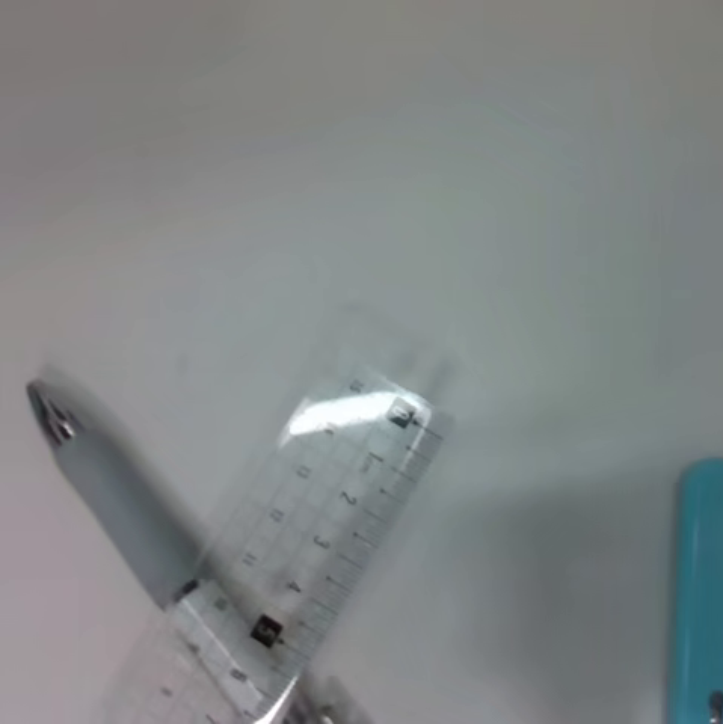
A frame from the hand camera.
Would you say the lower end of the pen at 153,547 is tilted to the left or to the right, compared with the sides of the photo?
right
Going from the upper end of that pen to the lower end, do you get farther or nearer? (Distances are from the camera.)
nearer
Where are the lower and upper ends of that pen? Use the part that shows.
267,711 and 36,380
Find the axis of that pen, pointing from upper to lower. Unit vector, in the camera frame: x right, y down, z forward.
[0.59, 0.78, -0.22]
